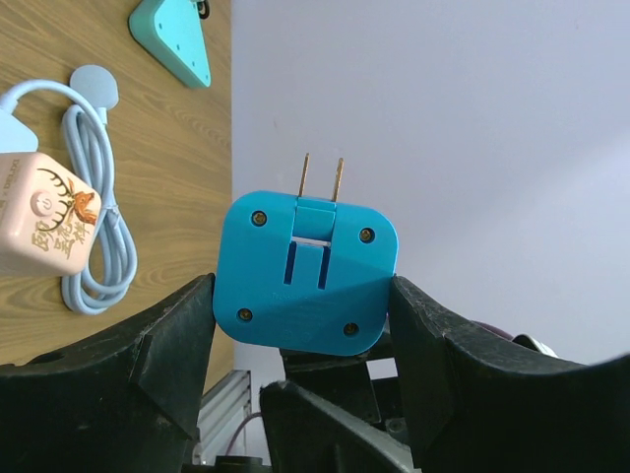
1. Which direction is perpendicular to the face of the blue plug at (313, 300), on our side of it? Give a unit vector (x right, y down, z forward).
[0.07, 0.08, -0.99]
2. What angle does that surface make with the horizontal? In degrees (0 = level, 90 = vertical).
78°
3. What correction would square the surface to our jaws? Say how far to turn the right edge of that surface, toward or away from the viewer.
turn it 4° toward the viewer
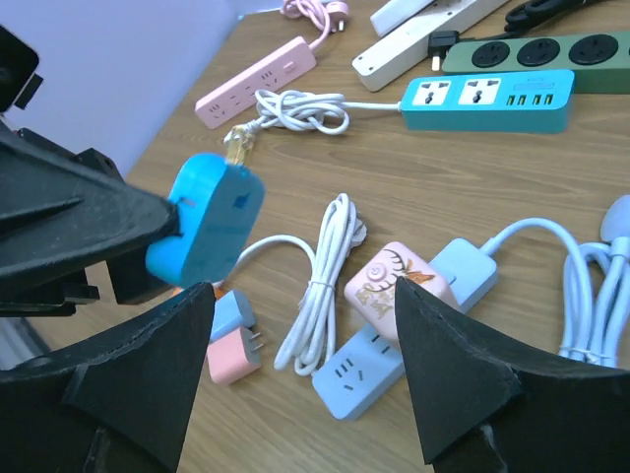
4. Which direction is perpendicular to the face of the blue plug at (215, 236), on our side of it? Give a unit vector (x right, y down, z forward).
[0.87, 0.41, -0.27]
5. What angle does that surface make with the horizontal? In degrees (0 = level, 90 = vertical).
67°
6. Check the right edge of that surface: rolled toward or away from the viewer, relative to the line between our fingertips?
away from the viewer
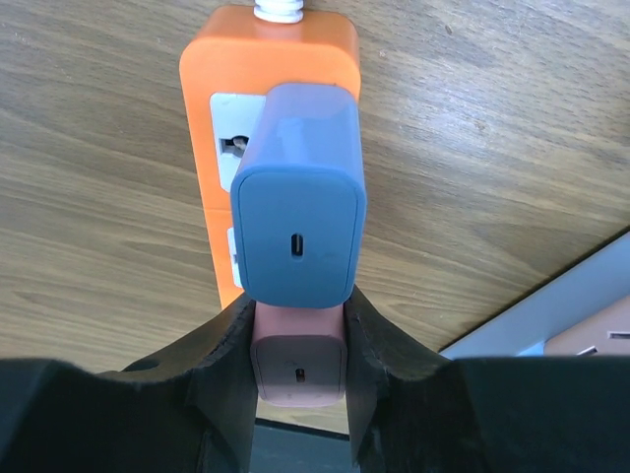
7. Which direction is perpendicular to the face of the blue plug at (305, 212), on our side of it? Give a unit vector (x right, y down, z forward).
[-0.03, 0.63, -0.78]
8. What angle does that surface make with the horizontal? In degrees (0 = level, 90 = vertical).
4°
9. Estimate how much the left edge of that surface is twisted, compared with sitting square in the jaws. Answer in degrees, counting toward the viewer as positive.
-2
